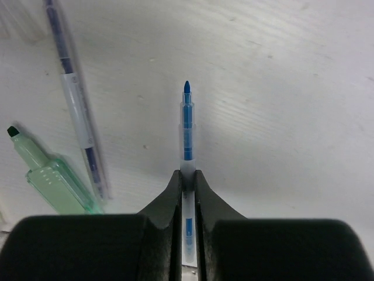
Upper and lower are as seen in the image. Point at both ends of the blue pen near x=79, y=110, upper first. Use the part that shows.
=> x=50, y=0 and x=103, y=202
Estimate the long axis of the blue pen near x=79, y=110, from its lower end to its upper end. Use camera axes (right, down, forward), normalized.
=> [-0.05, -0.90, -0.43]
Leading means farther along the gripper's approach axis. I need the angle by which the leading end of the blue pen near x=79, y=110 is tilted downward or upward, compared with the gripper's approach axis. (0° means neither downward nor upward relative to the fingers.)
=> 66° up
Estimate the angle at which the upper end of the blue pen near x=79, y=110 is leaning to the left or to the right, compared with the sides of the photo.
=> 15° left
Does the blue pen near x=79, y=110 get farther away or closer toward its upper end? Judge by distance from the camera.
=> closer
